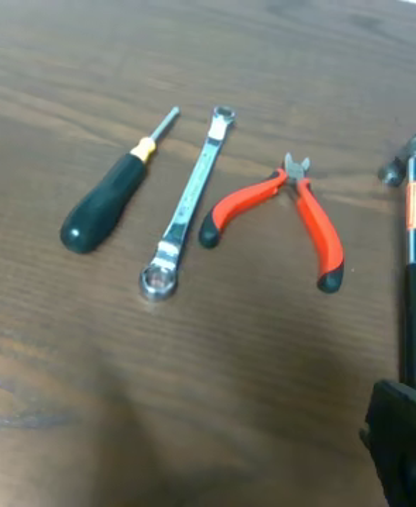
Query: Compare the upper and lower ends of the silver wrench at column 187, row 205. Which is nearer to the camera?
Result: Lower
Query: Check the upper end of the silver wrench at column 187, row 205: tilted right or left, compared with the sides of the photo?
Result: Right
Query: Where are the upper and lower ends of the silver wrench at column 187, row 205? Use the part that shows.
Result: column 227, row 107 and column 149, row 299
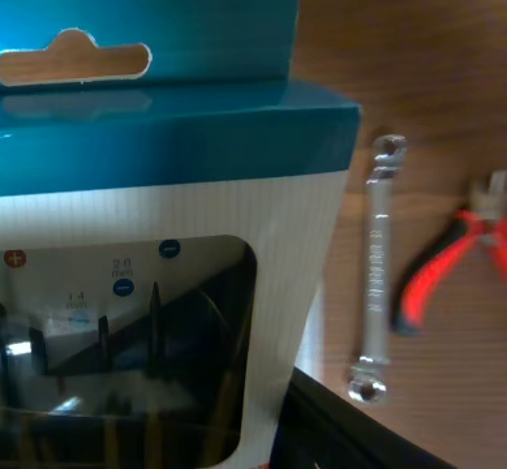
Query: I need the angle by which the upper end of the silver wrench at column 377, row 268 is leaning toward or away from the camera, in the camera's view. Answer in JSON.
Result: {"direction": "toward", "degrees": 6}
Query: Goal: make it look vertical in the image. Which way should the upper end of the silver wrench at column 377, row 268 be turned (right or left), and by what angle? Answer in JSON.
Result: {"turn": "left", "degrees": 2}
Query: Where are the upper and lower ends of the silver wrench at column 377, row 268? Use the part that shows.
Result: column 381, row 136 and column 372, row 404
